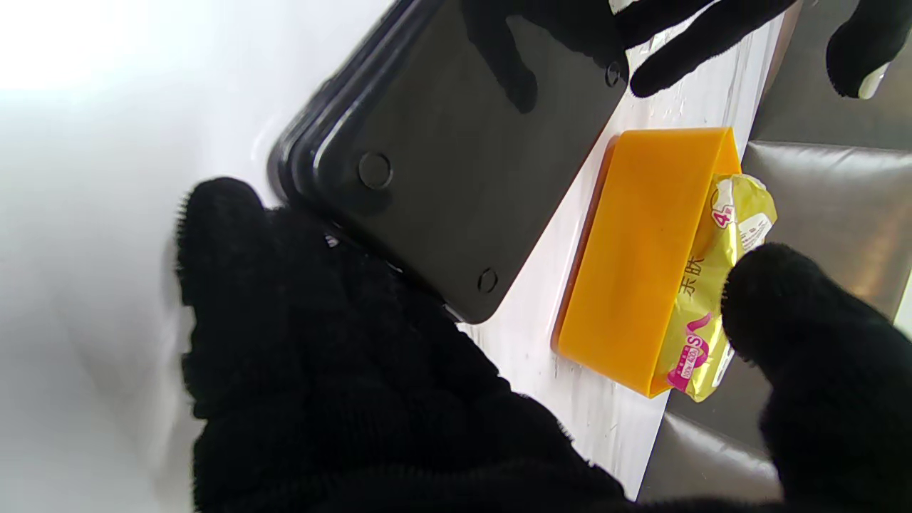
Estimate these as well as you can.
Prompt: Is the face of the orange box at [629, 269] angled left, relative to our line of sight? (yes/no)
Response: Yes.

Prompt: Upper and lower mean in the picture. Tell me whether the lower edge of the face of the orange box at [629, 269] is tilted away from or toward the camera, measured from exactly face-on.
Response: Toward the camera.

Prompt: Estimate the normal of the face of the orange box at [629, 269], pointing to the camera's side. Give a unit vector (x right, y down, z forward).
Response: [-0.65, -0.17, -0.74]

